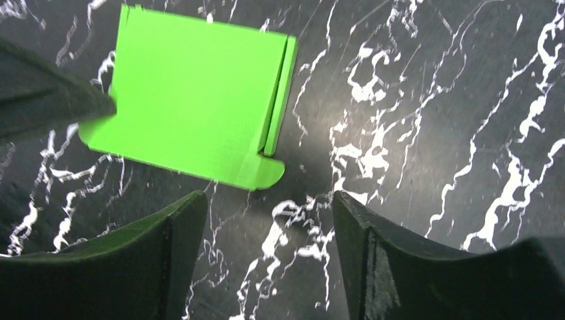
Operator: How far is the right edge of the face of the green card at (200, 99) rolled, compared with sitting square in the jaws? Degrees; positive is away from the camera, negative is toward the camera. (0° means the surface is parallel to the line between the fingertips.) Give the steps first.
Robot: Normal (right, down, forward): [-0.12, -0.09, -0.99]
Line between the fingertips: [1.00, -0.01, 0.01]
Result: -7
